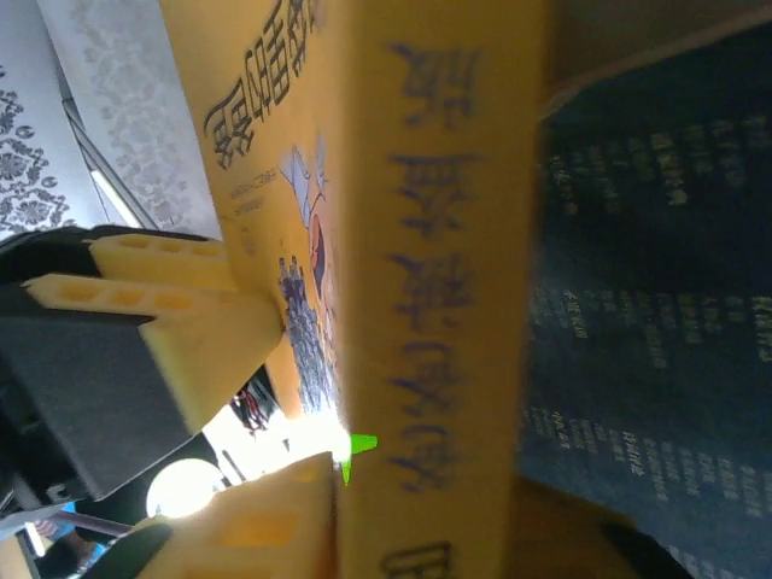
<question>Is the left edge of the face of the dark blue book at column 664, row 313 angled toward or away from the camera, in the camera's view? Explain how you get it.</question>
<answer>Normal (right, down, forward): x=-0.74, y=0.46, z=-0.49
Result: away from the camera</answer>
